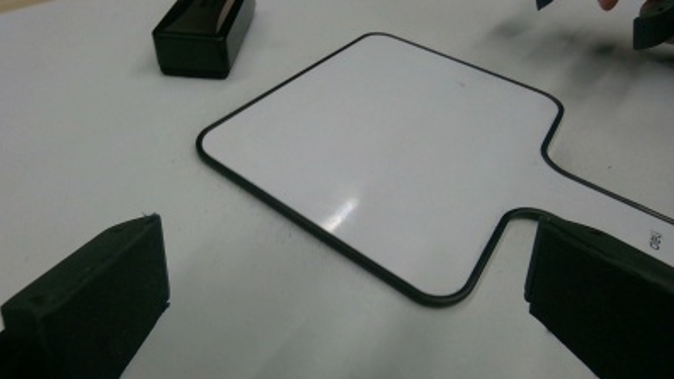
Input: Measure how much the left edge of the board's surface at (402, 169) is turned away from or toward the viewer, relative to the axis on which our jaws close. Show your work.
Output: Normal (right, down, forward): [0.10, -0.68, -0.72]
Line between the fingertips: [1.00, 0.00, 0.06]
Result: 3° toward the viewer
